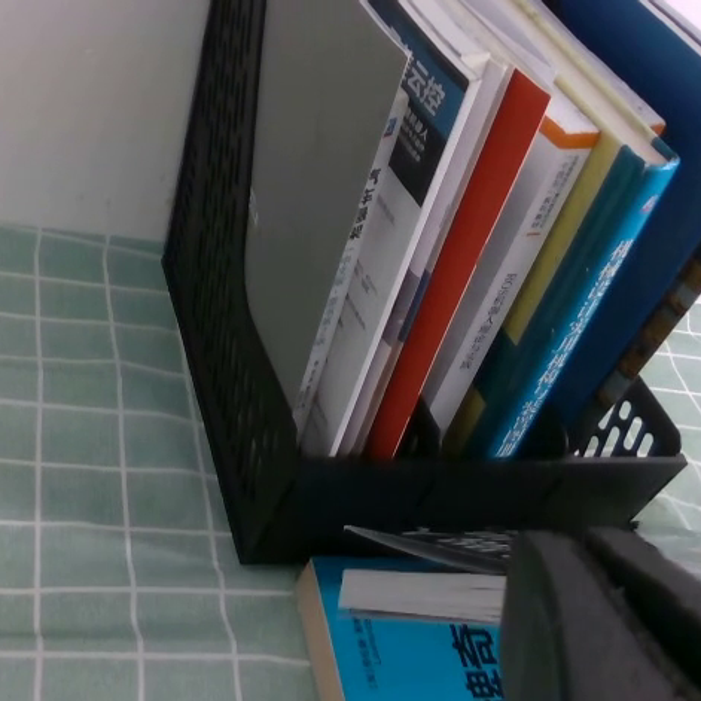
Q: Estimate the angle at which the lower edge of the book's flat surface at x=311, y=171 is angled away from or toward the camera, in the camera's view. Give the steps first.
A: Normal (right, down, forward): (-0.90, 0.09, -0.42)
Result: 3° away
